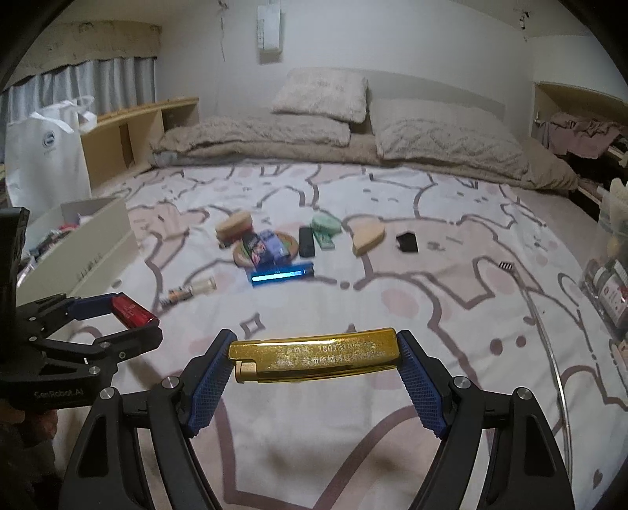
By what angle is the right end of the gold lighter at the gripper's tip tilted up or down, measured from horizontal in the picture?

Up by 5°.

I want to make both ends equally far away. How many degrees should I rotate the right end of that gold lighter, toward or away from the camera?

Turn it toward the camera by 4°.

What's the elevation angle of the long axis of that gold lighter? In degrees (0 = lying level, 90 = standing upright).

2°.

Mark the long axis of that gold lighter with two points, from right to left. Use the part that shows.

(398, 347) and (229, 362)

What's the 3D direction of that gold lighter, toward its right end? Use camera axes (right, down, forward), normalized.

(0.99, -0.06, 0.10)

